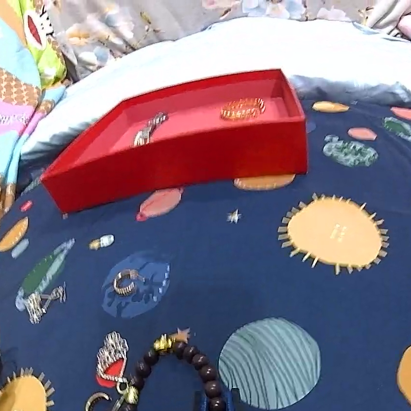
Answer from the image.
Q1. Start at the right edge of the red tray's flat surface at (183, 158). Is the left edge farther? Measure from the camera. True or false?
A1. True.

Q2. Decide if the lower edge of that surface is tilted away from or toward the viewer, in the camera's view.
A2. Away.

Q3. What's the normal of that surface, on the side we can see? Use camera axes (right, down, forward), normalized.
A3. [-0.12, 0.61, -0.78]

